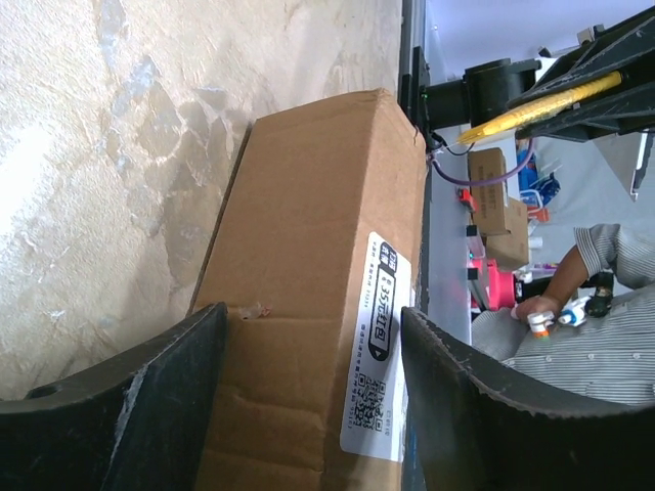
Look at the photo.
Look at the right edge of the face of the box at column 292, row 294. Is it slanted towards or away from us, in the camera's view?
towards us
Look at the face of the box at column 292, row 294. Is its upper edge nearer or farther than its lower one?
farther
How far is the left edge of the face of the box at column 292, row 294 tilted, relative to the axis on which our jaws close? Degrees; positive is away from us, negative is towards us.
28
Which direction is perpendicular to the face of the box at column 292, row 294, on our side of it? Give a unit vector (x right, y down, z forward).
[-0.46, -0.47, -0.75]
